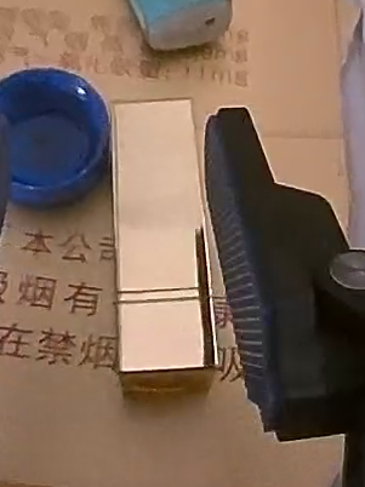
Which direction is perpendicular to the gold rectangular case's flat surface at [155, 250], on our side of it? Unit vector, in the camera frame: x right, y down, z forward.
[0.02, -0.40, -0.91]
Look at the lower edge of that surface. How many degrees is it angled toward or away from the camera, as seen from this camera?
23 deg toward the camera.
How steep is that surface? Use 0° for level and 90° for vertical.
1 deg.
